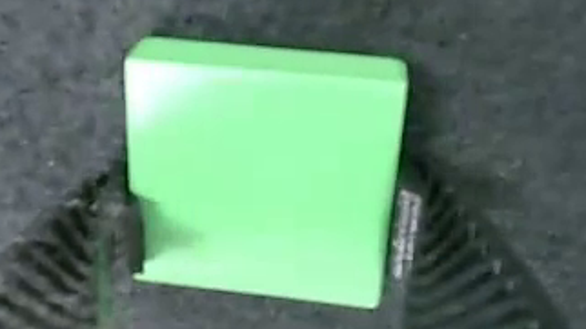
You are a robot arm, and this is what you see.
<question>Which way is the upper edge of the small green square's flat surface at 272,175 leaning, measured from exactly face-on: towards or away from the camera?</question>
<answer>Towards.</answer>
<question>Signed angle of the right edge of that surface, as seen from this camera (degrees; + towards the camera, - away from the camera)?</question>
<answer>9</answer>
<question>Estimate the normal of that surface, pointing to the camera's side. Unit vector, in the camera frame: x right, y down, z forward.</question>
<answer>x=-0.11, y=0.50, z=-0.86</answer>
